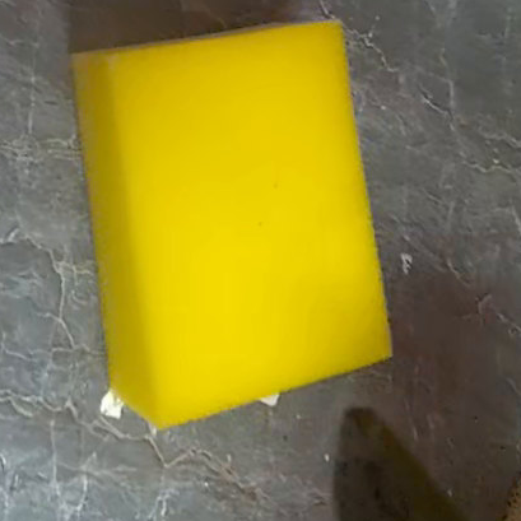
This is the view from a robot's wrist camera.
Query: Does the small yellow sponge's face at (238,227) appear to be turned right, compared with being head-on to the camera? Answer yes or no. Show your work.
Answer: Normal (right, down, forward): (0.53, 0.14, -0.84)
Result: Yes
